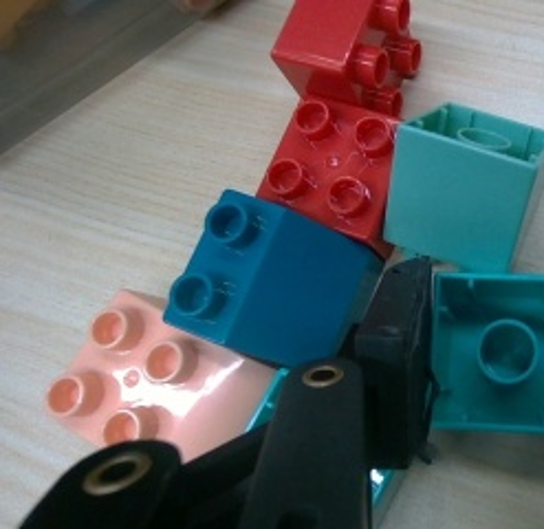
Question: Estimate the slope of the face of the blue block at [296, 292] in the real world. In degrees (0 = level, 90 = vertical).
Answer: 45 degrees

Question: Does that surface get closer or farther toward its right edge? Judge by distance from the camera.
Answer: farther

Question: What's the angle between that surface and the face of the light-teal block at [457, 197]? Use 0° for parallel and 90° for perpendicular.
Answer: 55 degrees

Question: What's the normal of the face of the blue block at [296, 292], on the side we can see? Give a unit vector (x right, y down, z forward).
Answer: (0.24, 0.07, -0.97)

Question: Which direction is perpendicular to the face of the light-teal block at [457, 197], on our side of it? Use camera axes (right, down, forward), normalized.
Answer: (-0.57, 0.40, -0.72)

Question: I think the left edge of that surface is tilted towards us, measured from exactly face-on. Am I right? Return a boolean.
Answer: false

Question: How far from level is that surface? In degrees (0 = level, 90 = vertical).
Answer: 39 degrees

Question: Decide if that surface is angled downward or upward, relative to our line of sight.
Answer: downward

